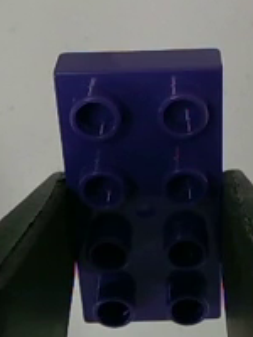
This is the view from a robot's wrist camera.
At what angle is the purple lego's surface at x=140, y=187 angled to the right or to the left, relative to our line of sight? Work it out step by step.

Normal (right, down, forward): [-0.03, 0.49, -0.87]
Result: Left by 1 deg.

